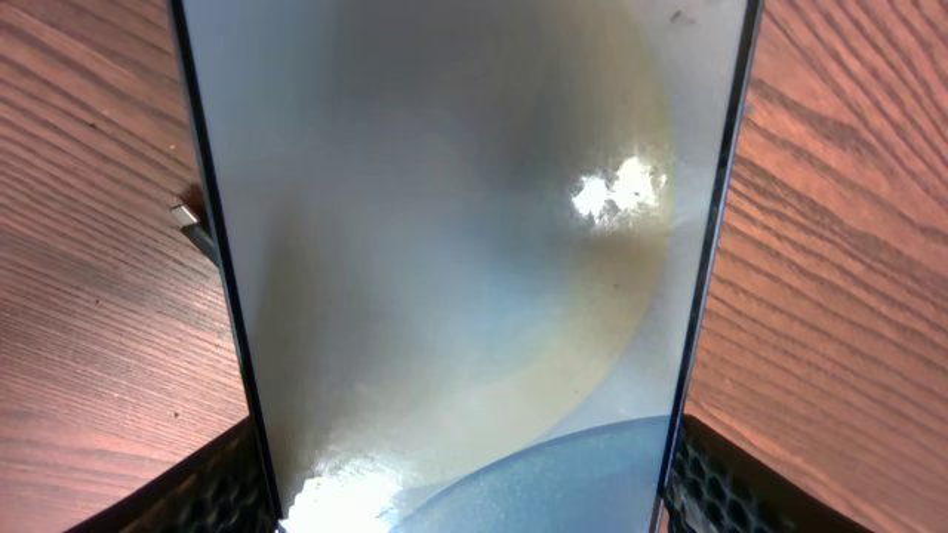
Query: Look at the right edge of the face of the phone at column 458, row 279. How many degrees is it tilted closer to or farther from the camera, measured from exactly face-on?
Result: farther from the camera by 1 degree
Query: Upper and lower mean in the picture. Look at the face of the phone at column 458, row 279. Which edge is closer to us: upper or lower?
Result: the upper edge
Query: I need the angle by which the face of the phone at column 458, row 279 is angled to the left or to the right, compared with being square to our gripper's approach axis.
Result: to the right by 3 degrees
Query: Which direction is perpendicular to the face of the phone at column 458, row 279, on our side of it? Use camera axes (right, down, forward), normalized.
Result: [0.05, 0.36, -0.93]
